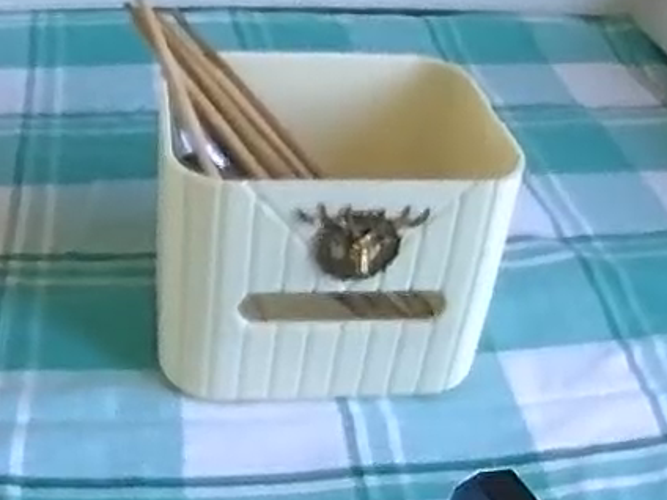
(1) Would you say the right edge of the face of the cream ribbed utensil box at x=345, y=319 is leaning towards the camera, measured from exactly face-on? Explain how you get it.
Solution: Normal (right, down, forward): x=0.17, y=0.59, z=-0.79
Result: no
